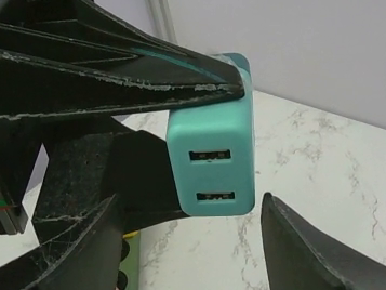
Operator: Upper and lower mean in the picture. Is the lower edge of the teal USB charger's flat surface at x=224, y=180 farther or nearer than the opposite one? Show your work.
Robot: Normal (right, down, forward): (-0.03, 0.60, -0.80)
Result: Farther
